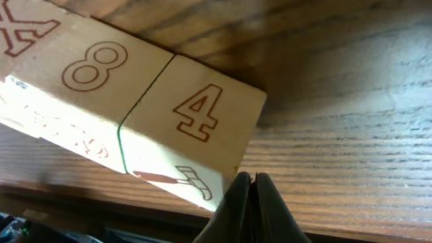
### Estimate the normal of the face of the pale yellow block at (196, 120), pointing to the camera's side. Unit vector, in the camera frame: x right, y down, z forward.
[0.11, -0.43, -0.89]

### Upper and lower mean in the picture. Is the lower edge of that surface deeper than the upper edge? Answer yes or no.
No.

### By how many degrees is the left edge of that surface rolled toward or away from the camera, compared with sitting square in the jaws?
13° toward.

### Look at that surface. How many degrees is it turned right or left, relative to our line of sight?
3° right.

